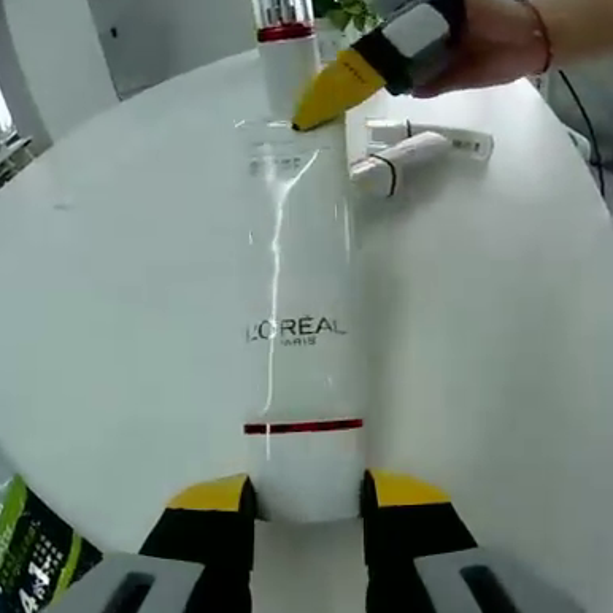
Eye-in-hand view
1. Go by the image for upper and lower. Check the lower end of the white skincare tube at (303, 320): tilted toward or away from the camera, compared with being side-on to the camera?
toward the camera
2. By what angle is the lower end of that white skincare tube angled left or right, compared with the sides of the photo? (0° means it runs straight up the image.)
0°
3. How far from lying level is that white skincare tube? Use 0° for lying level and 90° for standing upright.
20°
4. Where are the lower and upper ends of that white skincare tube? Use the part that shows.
(304, 522) and (301, 119)
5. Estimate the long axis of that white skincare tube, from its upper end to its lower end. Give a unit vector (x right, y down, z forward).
[0.01, 0.94, -0.33]
